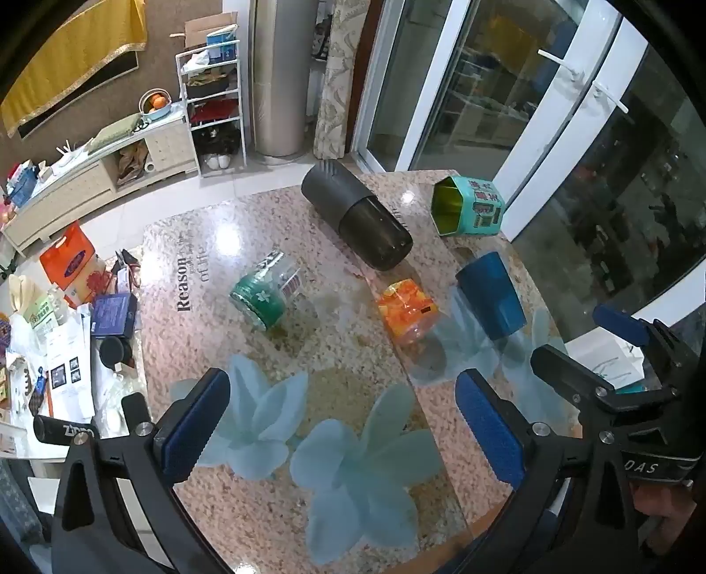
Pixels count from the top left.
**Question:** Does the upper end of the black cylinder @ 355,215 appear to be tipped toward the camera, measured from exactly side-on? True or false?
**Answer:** False.

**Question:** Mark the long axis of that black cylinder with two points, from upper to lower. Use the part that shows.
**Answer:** 312,167 and 398,264

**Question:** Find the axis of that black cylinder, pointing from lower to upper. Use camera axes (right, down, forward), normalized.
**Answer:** (-0.62, -0.77, 0.14)

